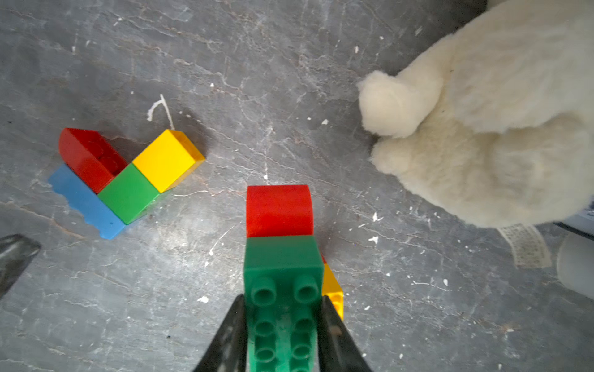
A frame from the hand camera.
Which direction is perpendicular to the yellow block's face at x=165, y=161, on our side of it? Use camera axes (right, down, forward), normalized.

x=0.14, y=0.18, z=-0.97

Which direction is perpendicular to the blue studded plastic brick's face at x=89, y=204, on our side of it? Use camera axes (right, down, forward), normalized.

x=0.14, y=0.17, z=-0.98

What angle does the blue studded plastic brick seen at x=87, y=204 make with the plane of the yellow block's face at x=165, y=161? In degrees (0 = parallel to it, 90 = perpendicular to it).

1°

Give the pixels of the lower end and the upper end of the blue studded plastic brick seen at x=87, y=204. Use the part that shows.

x=116, y=235 and x=53, y=169

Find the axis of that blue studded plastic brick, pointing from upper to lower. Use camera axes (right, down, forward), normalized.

x=0.60, y=0.77, z=0.22

